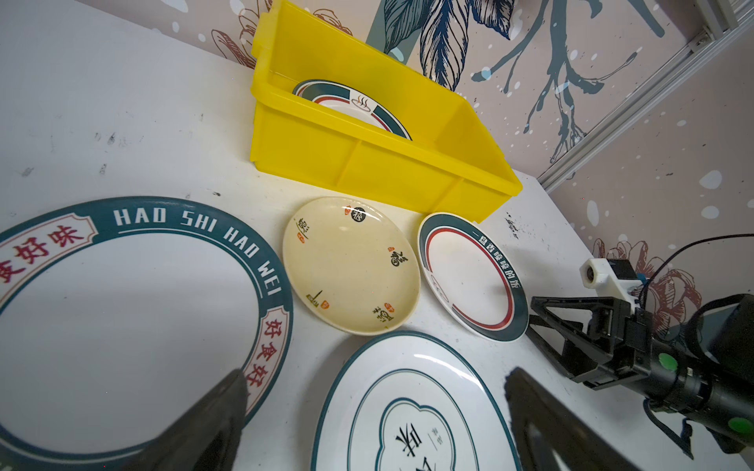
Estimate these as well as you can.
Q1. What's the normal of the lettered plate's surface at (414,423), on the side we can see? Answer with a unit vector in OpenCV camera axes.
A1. [0.47, -0.56, -0.68]

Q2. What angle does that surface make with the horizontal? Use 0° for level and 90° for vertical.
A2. 3°

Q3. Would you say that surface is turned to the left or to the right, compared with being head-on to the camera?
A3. right

